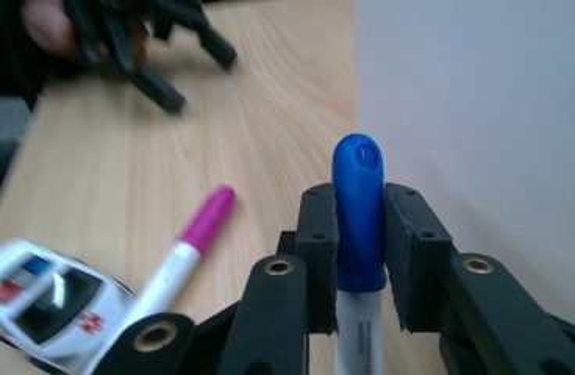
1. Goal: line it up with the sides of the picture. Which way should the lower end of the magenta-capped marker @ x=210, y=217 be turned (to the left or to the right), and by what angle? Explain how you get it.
Ends: lower x=190, y=248; upper x=230, y=187
Result: turn it to the right by 34°
